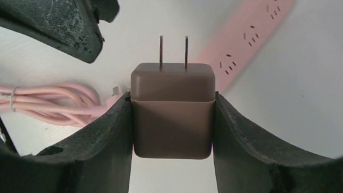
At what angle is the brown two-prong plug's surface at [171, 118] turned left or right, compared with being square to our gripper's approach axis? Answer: left by 2 degrees
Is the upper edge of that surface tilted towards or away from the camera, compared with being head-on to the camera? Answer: towards
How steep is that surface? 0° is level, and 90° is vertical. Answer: 23 degrees
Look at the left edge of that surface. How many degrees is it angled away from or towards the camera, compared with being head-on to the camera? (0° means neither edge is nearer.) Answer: away by 2 degrees
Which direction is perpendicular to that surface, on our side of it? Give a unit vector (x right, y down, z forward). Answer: [-0.04, 0.35, -0.93]
